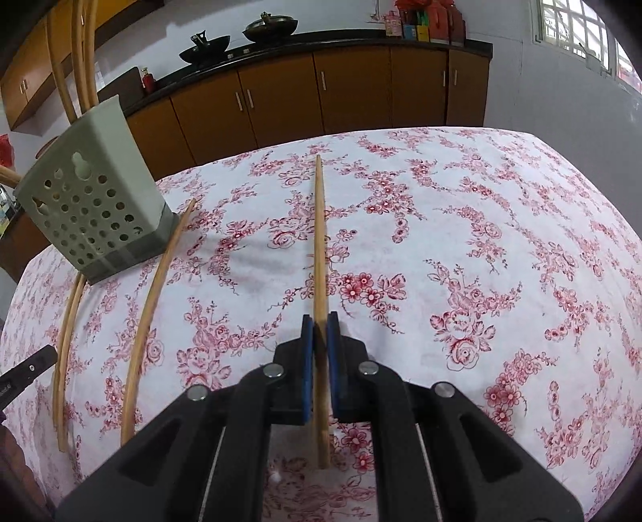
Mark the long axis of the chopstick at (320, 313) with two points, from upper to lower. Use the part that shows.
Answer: (319, 154) and (322, 468)
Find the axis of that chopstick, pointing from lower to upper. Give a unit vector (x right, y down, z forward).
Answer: (-0.01, -0.76, 0.65)
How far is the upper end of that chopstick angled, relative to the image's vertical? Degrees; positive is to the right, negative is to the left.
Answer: -1
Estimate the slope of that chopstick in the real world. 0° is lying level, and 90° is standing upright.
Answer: 1 degree
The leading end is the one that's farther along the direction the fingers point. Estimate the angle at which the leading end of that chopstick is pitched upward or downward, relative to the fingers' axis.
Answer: 35 degrees up
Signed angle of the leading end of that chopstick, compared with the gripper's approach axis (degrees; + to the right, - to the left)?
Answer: -1
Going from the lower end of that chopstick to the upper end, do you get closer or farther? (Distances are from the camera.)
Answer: Farther
